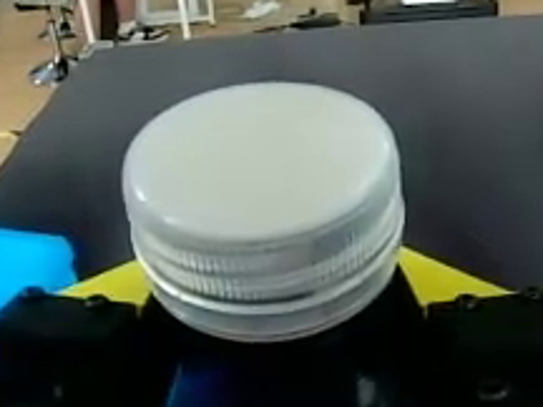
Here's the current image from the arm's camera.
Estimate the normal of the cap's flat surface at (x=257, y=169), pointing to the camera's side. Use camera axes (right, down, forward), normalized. (-0.08, -0.65, -0.76)
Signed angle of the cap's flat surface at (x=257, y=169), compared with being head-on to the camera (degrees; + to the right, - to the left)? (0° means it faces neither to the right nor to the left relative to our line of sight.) -7
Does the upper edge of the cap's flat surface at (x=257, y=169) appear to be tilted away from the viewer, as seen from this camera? Yep.
